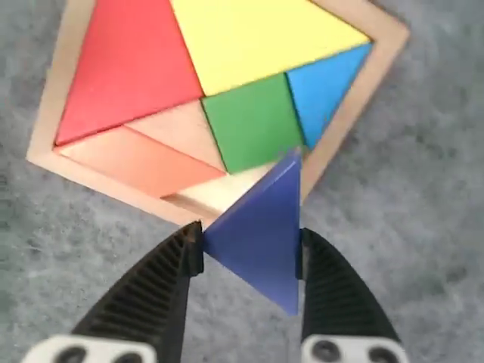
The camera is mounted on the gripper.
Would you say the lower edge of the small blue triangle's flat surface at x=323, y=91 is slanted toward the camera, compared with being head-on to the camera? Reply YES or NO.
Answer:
NO
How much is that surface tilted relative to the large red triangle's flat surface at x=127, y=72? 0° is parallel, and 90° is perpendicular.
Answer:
5 degrees
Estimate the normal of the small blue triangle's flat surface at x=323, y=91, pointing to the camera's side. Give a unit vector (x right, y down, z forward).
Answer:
x=0.03, y=0.40, z=-0.92
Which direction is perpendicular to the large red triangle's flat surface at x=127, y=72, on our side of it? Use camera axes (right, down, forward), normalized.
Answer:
x=-0.05, y=0.38, z=-0.92
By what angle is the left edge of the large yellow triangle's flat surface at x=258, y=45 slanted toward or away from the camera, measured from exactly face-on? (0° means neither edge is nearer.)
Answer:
toward the camera by 3 degrees
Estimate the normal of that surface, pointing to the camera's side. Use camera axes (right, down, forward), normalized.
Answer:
x=0.00, y=0.39, z=-0.92
